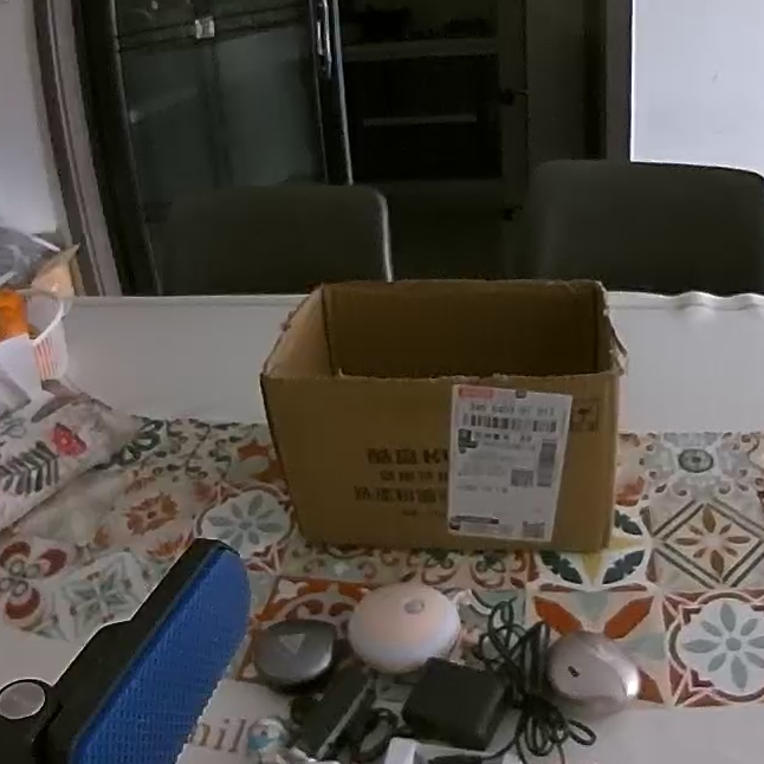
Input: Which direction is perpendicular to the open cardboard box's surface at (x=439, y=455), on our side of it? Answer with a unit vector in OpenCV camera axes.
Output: [-0.20, 0.54, -0.82]
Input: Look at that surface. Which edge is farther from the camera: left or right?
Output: left
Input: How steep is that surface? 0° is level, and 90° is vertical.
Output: 89 degrees
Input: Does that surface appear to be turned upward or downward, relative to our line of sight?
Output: down
